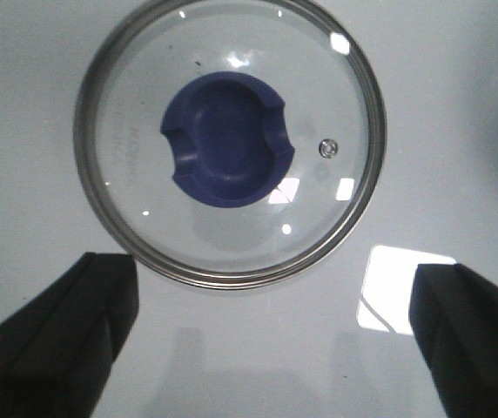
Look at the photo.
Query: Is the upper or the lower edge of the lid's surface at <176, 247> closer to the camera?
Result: The upper edge
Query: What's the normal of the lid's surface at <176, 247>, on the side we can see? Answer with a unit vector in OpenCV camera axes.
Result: [-0.03, 0.15, -0.99]
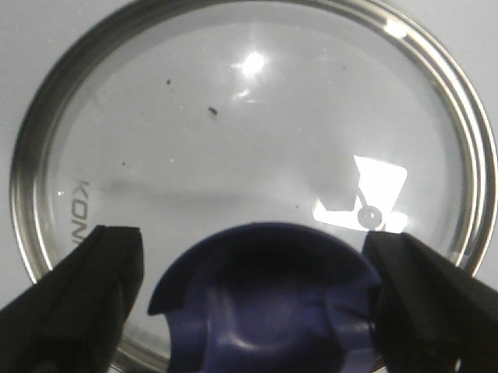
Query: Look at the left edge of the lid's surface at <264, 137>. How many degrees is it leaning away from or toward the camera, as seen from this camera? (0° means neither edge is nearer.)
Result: Toward the camera by 4°
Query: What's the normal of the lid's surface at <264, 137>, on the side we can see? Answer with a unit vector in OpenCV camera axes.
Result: [0.03, 0.40, -0.92]
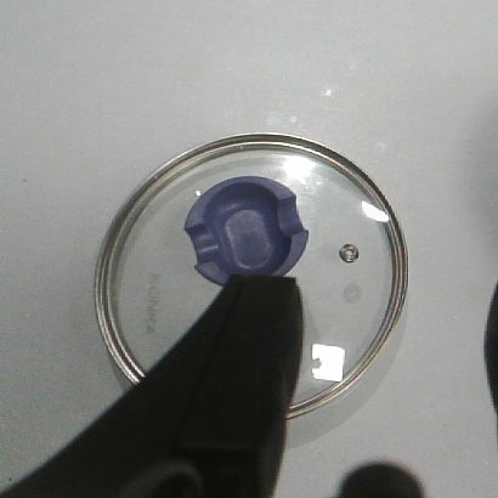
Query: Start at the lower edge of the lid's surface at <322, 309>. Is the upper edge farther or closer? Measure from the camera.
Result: Farther
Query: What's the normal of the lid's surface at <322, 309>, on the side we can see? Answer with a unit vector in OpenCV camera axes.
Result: [-0.13, -0.36, -0.92]
